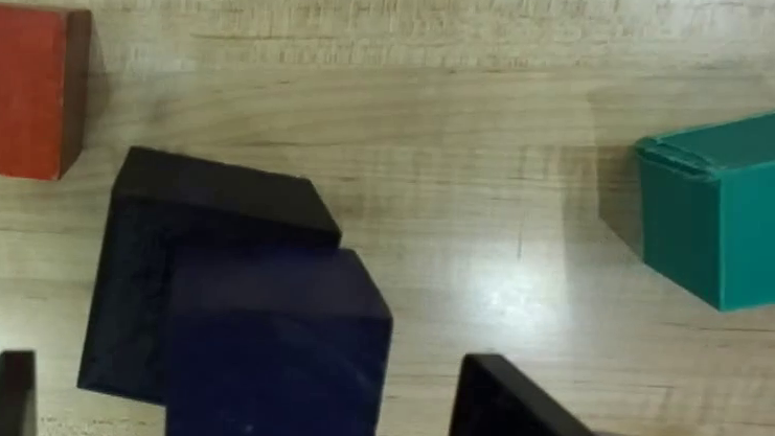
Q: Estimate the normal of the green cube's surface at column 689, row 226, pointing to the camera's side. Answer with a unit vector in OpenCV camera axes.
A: x=-0.97, y=0.20, z=-0.14
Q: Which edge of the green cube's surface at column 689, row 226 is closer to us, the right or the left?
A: Right
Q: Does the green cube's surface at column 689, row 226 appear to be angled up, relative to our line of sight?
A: No
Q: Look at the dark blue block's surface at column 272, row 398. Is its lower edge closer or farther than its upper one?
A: Farther
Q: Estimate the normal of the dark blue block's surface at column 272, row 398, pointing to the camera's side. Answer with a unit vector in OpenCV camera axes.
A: x=0.22, y=0.22, z=-0.95
